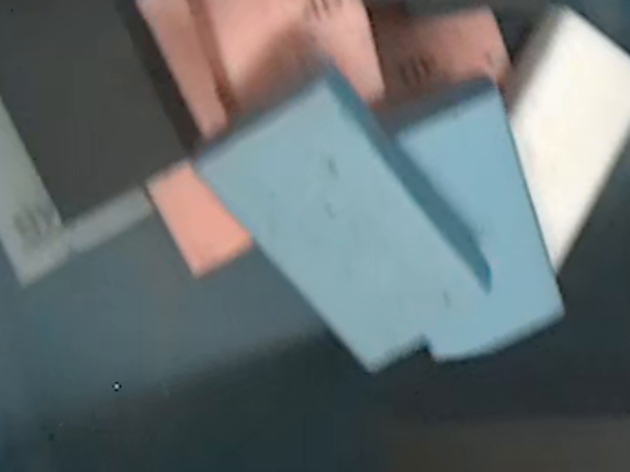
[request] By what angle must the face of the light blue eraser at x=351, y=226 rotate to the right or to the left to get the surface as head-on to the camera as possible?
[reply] turn it to the right by 2°
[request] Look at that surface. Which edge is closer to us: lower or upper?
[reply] the upper edge
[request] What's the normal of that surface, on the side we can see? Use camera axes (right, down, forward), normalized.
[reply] x=-0.05, y=0.58, z=-0.81
